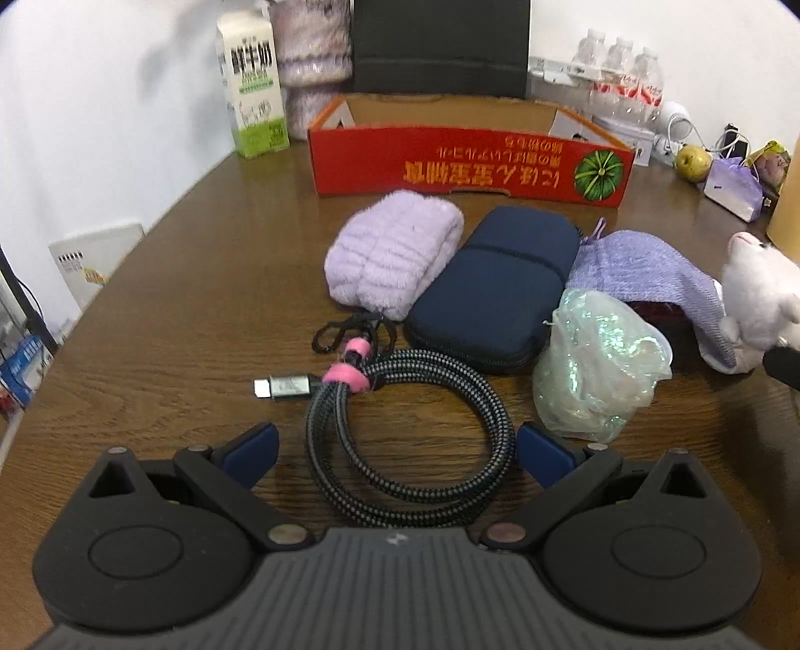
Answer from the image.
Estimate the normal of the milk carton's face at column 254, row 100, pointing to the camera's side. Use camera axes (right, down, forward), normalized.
x=0.57, y=0.54, z=-0.61
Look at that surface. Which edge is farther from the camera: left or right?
Right.
